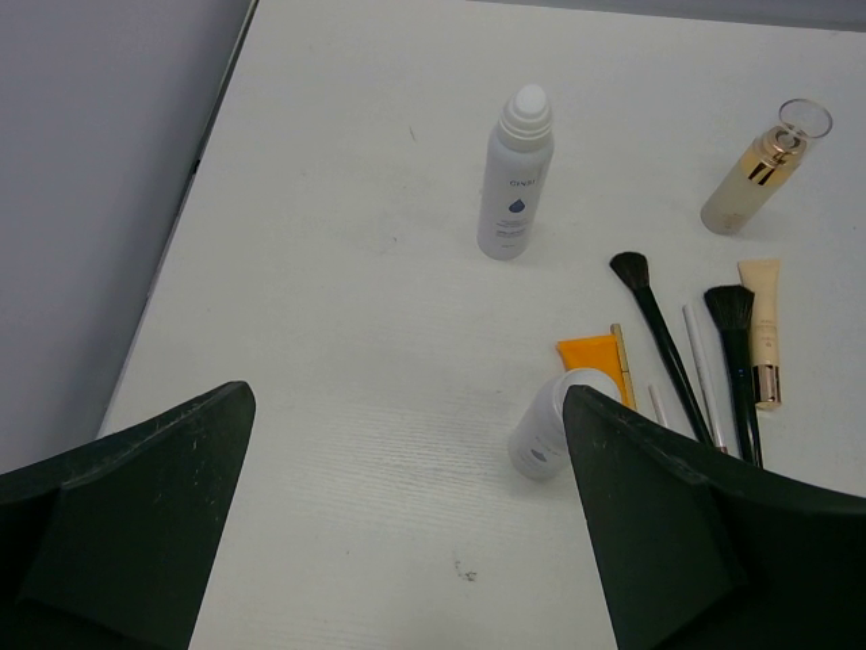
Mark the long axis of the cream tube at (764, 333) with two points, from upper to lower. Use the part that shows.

(761, 259) and (766, 408)

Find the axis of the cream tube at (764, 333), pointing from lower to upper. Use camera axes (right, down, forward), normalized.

(0.22, -0.88, 0.41)

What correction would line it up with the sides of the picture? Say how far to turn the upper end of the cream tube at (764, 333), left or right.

turn it right by 2 degrees

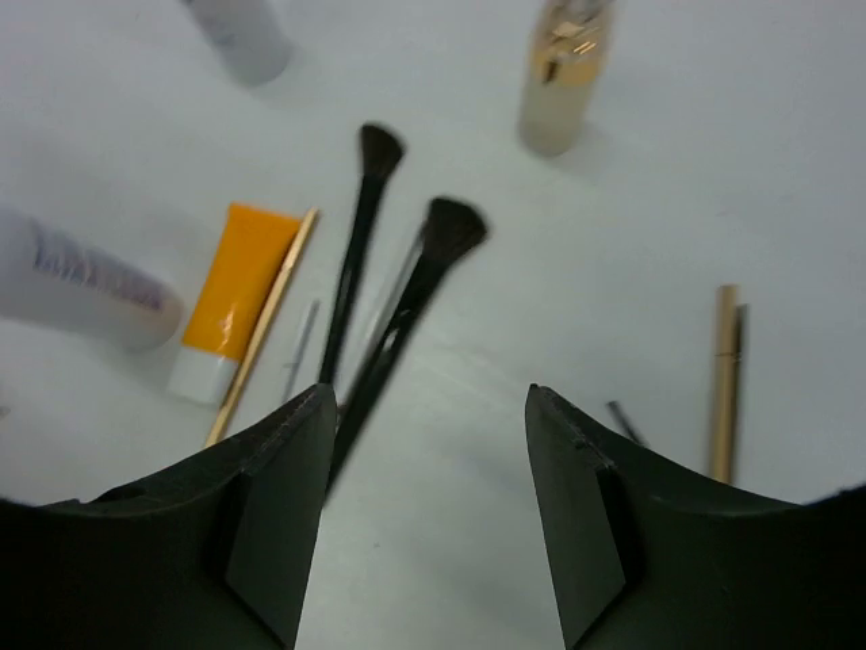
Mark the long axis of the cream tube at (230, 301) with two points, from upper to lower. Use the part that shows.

(267, 206) and (191, 399)

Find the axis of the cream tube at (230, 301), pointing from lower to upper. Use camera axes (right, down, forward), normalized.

(0.31, -0.94, 0.16)

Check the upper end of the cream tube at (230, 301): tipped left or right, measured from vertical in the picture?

right

